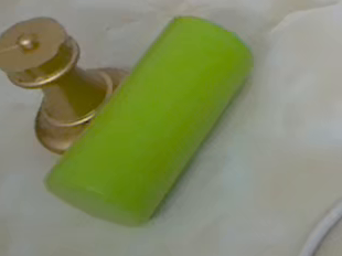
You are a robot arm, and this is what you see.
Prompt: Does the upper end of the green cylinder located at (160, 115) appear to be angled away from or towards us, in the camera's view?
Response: Away from us

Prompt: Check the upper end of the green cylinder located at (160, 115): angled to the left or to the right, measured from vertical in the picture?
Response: To the right

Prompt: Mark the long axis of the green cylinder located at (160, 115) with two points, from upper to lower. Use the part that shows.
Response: (219, 26) and (93, 215)

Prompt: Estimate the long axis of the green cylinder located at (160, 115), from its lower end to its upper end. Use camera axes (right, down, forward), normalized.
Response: x=0.46, y=-0.85, z=0.26

